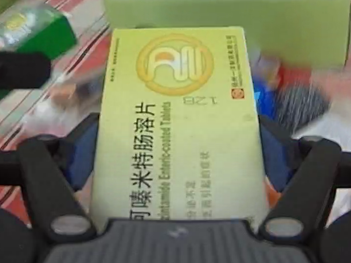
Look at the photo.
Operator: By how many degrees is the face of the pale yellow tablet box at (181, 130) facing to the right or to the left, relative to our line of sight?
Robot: Left by 2 degrees.
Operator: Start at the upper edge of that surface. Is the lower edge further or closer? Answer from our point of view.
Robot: Closer.
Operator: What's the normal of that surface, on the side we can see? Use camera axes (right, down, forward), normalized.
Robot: (-0.05, -0.46, -0.88)
